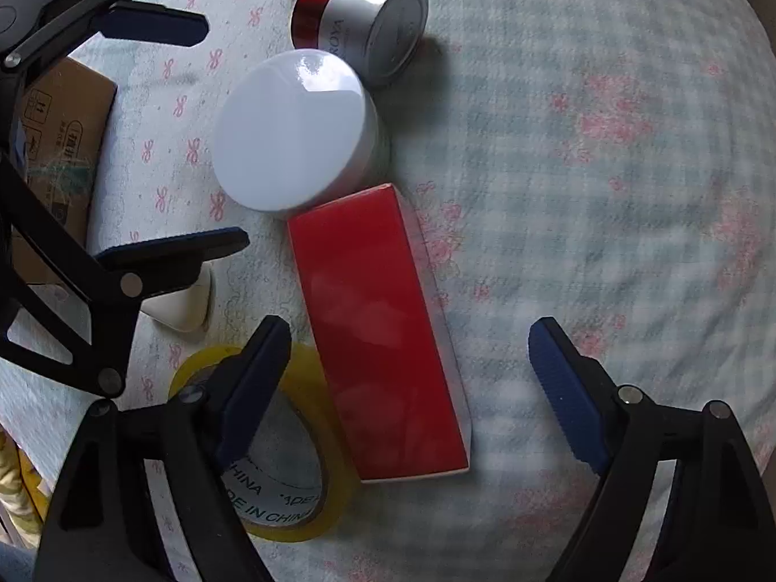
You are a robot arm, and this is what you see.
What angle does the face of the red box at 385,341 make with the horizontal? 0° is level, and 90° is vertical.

1 degree

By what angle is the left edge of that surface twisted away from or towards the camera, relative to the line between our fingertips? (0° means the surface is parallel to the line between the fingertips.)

away by 10 degrees

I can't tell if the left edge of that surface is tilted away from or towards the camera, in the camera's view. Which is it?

away

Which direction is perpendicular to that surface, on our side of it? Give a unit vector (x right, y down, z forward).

x=-0.23, y=0.05, z=-0.97

